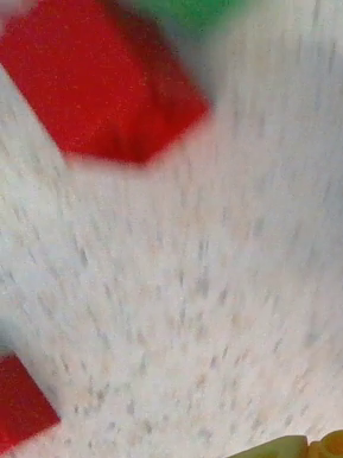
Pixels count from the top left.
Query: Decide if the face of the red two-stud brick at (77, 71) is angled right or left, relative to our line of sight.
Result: Left.
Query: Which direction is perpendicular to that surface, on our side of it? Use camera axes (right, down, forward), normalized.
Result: x=-0.56, y=0.07, z=-0.83
